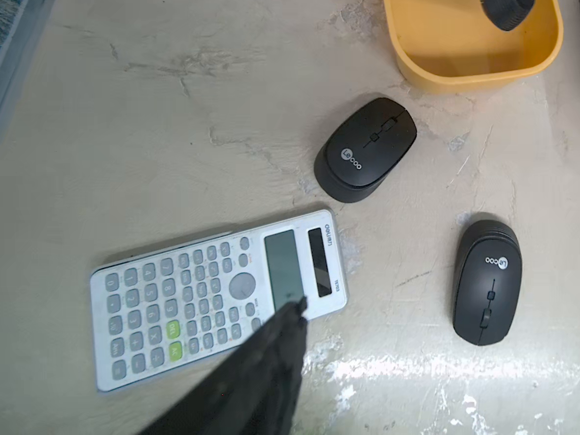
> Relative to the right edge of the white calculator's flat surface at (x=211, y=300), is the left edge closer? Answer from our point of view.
No
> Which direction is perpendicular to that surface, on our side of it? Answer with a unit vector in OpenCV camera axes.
[-0.22, -0.03, -0.98]
